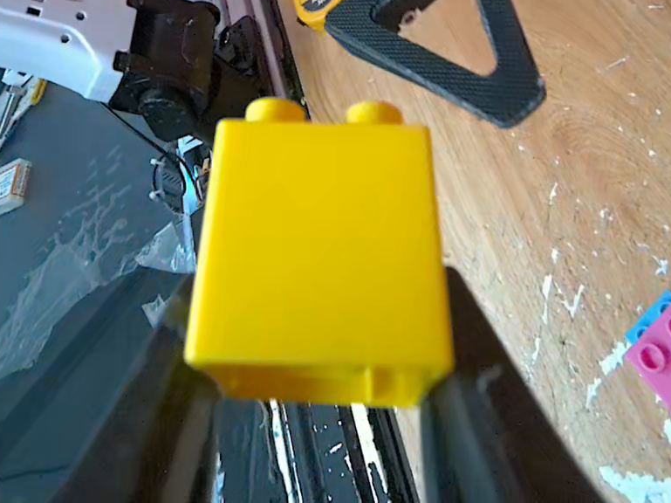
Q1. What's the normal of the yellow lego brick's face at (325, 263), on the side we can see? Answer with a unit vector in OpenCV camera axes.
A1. (0.00, -0.23, -0.97)

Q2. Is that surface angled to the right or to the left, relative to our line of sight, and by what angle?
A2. to the left by 1°

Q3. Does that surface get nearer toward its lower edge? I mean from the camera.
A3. yes

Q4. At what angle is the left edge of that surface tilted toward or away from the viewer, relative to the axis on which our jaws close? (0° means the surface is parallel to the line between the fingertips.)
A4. away from the viewer by 1°

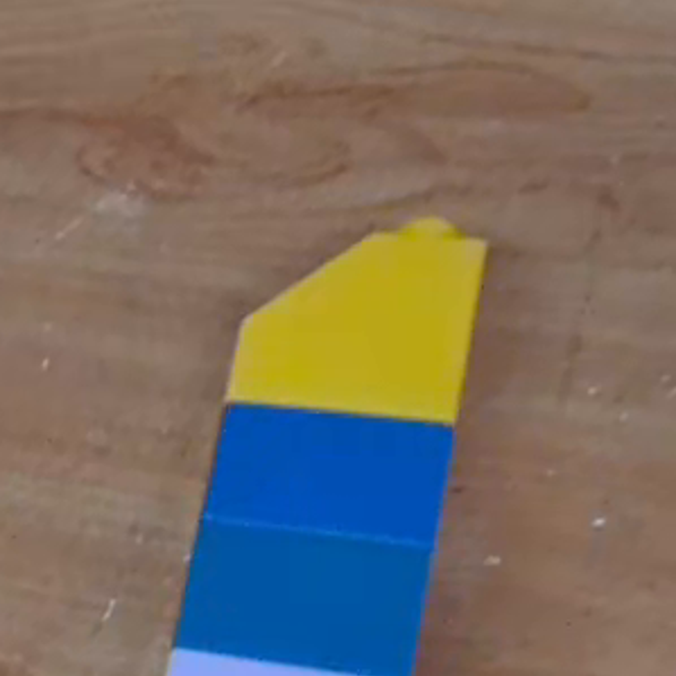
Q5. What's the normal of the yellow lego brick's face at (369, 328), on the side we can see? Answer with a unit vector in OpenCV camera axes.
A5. (0.10, -0.56, -0.82)

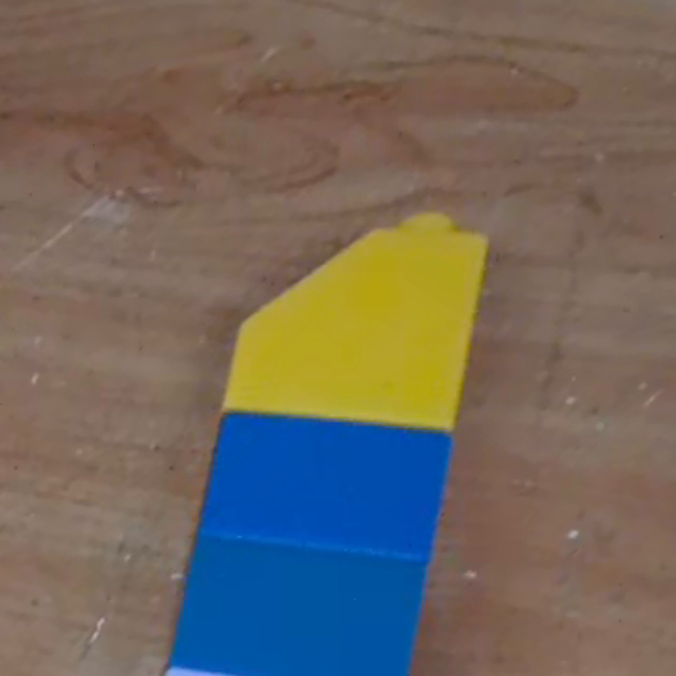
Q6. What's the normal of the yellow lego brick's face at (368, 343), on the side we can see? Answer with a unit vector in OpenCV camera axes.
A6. (0.16, -0.58, -0.80)

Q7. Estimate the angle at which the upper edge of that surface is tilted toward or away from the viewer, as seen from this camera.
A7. away from the viewer by 36°

